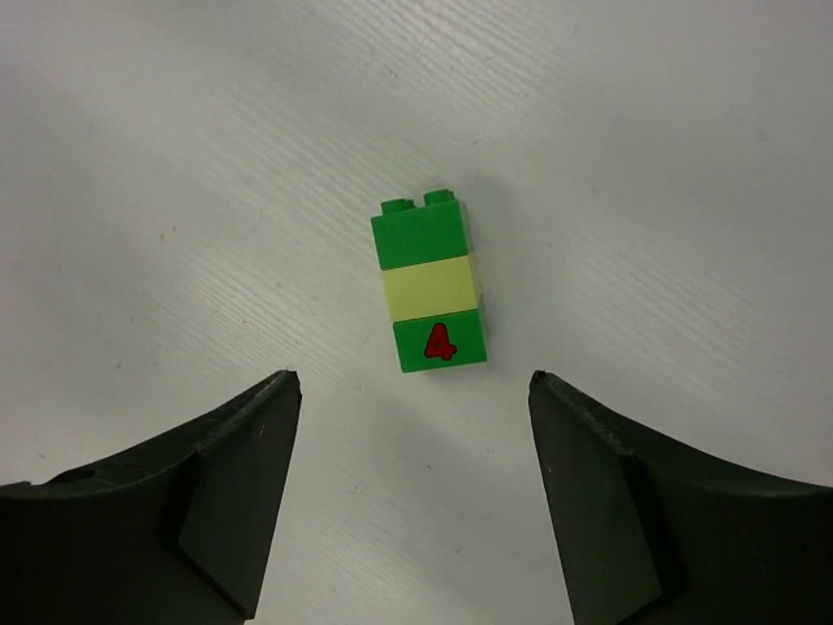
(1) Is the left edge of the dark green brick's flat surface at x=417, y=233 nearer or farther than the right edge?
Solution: farther
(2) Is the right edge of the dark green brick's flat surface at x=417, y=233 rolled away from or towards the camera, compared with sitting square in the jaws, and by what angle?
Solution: towards by 9 deg
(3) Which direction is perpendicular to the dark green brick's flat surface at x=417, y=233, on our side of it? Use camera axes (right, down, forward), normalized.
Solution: [-0.17, 0.16, -0.97]
